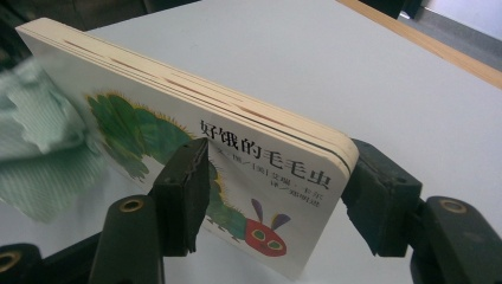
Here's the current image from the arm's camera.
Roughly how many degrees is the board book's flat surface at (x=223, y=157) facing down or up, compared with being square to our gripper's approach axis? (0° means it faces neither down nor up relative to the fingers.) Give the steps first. Normal (right, down, forward): x=-0.50, y=0.61, z=-0.62
Fingers: x=-0.01, y=-0.31, z=0.95
Result: 27 deg down
